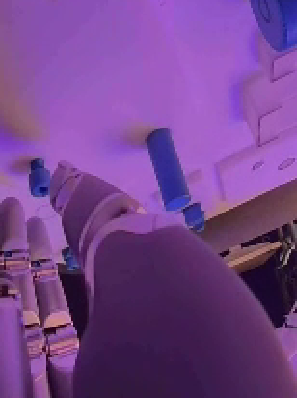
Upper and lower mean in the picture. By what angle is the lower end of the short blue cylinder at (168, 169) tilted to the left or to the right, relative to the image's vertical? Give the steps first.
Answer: Ends: lower (180, 209); upper (155, 130)
Result: right by 17°
